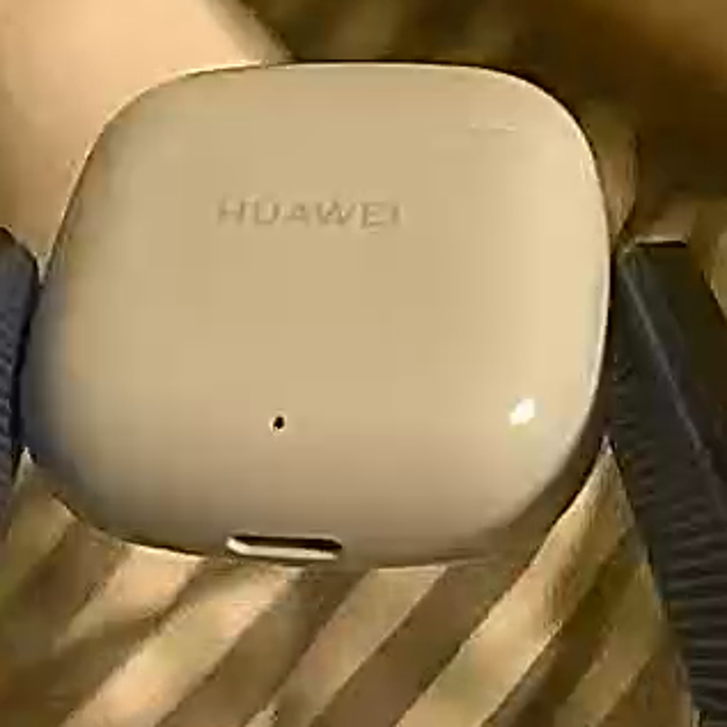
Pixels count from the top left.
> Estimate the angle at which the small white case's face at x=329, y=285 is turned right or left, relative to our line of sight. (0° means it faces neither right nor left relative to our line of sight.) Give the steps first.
Normal (right, down, forward): (-0.04, -0.40, -0.92)
Result: left by 4°
